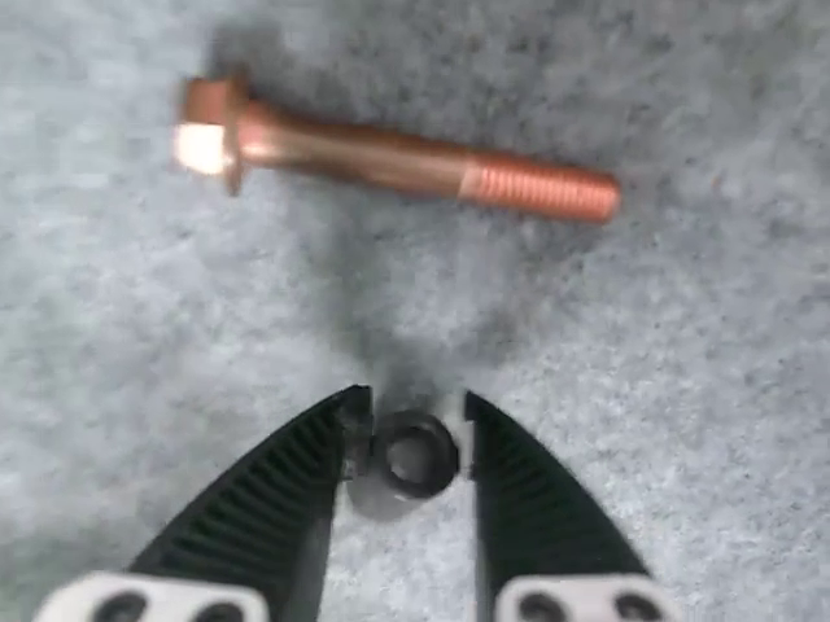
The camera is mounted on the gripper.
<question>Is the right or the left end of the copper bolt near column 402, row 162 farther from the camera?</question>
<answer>right</answer>
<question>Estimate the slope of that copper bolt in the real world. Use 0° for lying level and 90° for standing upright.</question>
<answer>4°</answer>
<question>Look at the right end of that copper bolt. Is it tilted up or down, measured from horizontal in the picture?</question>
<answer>down</answer>
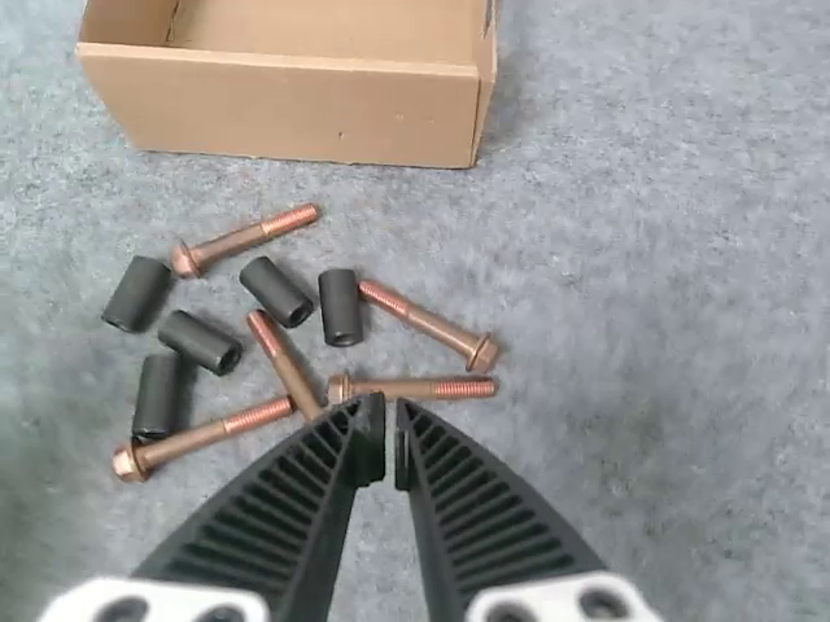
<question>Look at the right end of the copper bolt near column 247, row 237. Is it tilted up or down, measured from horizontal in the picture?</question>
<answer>up</answer>
